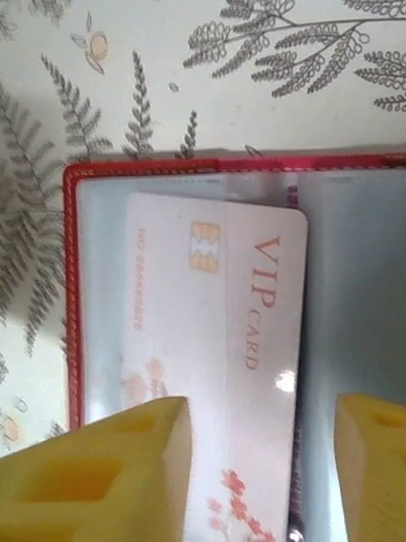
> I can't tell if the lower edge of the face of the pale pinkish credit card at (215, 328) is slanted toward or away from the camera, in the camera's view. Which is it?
away from the camera
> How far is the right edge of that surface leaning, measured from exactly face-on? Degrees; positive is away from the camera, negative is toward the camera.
-41
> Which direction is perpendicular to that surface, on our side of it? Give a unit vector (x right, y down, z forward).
[-0.66, 0.13, -0.74]
